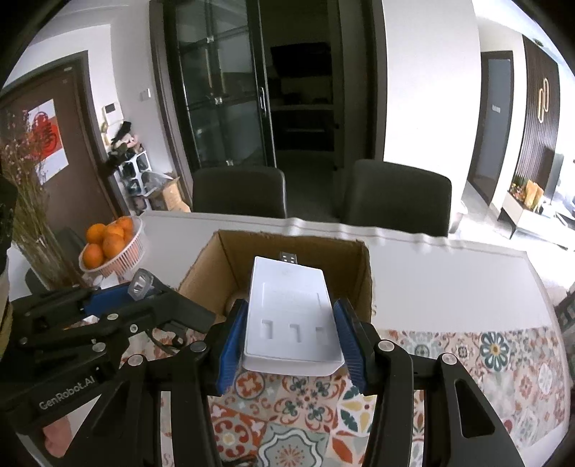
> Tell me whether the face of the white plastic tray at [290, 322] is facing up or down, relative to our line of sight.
up
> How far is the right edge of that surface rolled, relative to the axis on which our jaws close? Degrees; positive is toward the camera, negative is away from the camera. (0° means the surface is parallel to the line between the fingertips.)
-13
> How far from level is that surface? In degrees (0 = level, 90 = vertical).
17 deg
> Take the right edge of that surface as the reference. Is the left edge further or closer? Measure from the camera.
closer
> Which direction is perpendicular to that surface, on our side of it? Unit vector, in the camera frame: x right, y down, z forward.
x=0.22, y=-0.79, z=-0.58
